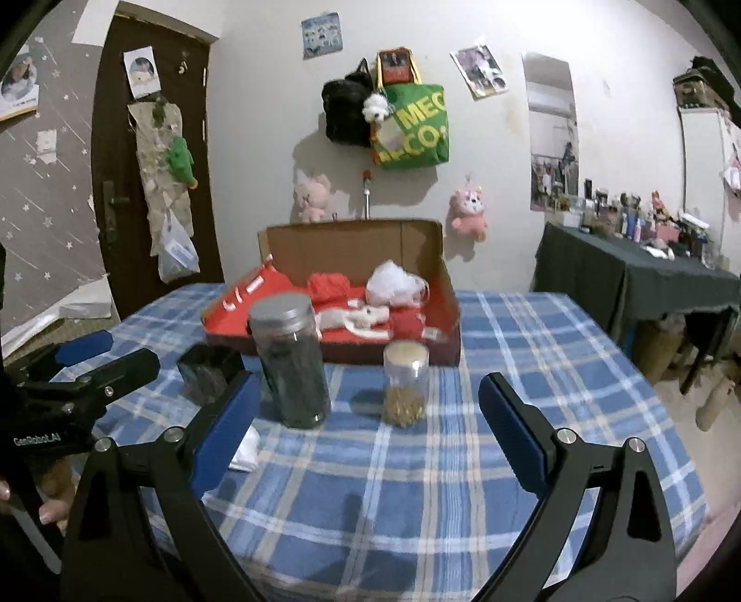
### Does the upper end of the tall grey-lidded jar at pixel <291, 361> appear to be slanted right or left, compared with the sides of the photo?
left

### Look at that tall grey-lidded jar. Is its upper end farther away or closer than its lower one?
closer

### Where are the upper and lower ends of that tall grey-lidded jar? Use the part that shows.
<278, 292> and <308, 429>

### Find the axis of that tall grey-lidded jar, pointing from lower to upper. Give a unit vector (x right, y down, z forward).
x=-0.05, y=-0.93, z=-0.37

